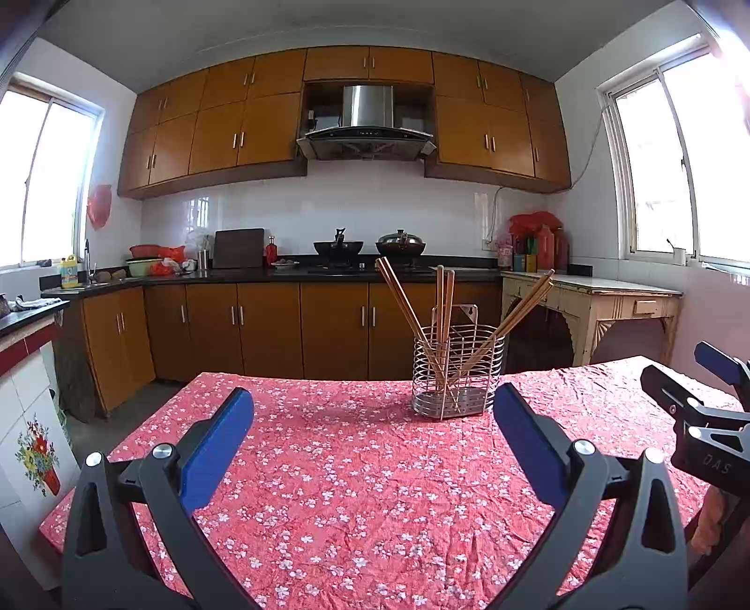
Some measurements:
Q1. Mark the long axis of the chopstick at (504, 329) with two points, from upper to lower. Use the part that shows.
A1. (555, 271) and (448, 383)

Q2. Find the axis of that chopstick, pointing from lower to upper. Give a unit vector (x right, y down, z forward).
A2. [0.53, -0.72, -0.45]

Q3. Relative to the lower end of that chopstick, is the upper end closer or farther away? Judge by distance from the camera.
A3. closer

